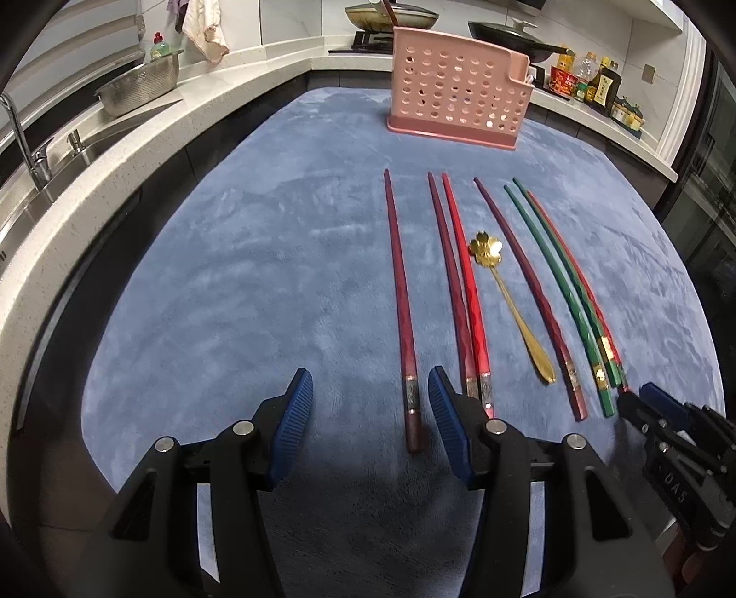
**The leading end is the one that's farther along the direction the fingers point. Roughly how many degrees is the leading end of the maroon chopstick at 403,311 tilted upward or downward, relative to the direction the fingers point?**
Up by 41°

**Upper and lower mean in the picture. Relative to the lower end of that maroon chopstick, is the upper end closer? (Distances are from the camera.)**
No

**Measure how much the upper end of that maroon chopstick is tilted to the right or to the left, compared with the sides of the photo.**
Left by 6°

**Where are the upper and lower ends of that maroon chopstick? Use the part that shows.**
386,169 and 415,453

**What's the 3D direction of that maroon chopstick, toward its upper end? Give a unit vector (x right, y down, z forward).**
x=-0.02, y=-0.83, z=0.55

